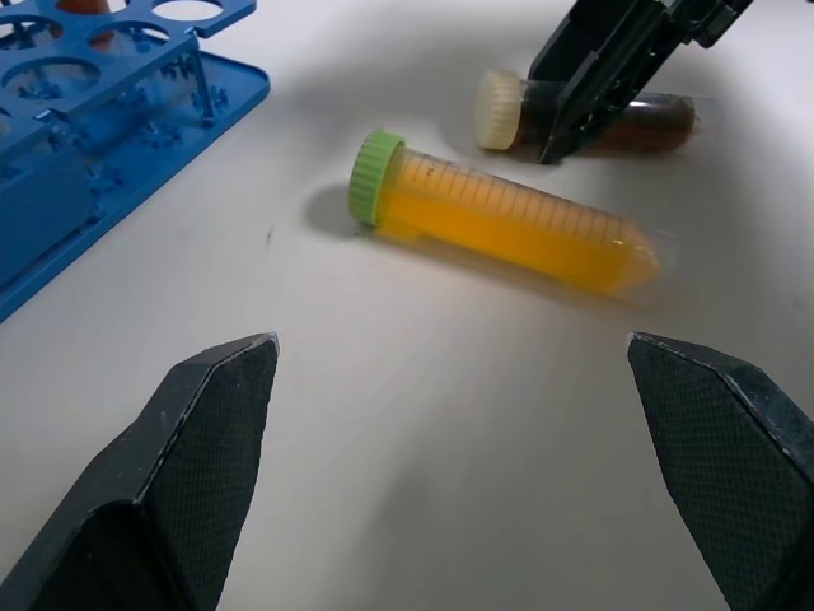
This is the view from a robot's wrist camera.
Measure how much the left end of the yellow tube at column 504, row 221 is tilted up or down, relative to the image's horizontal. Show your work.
Ends: left column 353, row 172; right column 666, row 274
Result: Up by 18 degrees
